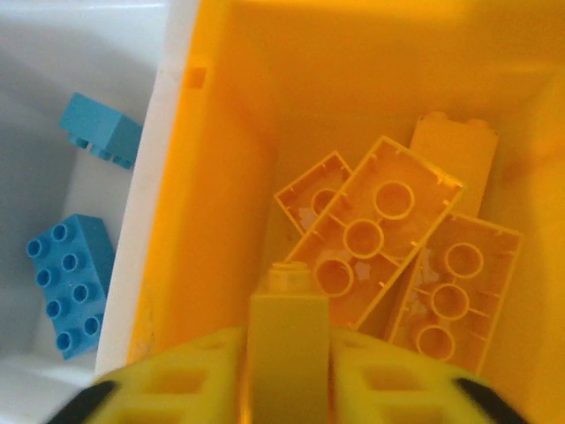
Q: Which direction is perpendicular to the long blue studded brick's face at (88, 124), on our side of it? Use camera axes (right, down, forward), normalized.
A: (-0.24, -0.03, -0.97)
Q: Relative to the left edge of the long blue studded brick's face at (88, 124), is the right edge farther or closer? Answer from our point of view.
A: Closer
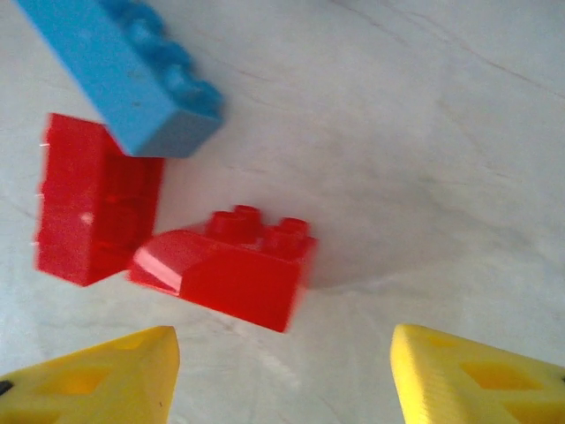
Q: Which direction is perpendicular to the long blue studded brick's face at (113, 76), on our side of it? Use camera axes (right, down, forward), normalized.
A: (-0.20, 0.10, -0.97)
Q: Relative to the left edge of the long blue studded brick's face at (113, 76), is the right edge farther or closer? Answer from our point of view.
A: Closer
